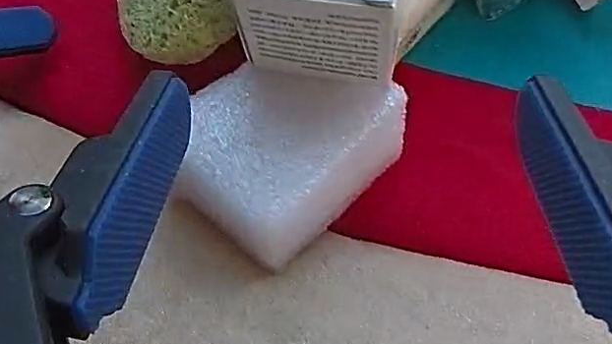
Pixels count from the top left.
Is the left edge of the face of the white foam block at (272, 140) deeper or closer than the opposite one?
deeper
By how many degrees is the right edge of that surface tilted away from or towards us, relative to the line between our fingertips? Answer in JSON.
{"direction": "towards", "degrees": 5}
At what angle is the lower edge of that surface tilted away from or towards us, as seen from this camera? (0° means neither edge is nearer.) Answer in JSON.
{"direction": "towards", "degrees": 31}
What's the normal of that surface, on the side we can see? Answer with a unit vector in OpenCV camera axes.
(-0.14, -0.46, -0.88)
